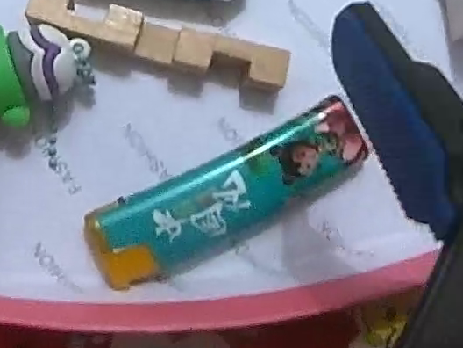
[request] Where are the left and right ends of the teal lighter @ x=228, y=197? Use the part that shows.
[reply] x=96, y=260 and x=353, y=118
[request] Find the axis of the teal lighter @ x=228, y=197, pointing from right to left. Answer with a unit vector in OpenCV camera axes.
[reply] x=-0.85, y=0.49, z=-0.18
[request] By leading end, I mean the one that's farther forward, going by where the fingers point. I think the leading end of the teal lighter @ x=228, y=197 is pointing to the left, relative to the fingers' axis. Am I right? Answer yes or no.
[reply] No.
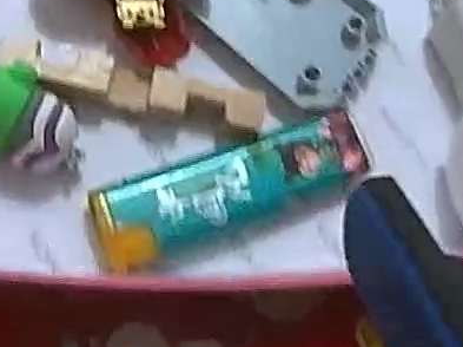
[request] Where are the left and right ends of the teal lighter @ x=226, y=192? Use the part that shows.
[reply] x=90, y=240 and x=359, y=138
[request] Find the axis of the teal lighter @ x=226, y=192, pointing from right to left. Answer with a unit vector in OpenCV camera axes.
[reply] x=-0.89, y=0.33, z=-0.33
